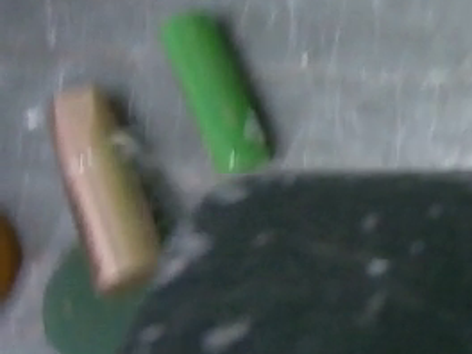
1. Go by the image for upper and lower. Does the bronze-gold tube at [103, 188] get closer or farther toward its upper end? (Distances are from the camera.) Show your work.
Ends: upper [68, 90]; lower [137, 286]
Axis, lower to upper (right, down, forward): (-0.36, -0.85, 0.38)
Result: Farther.
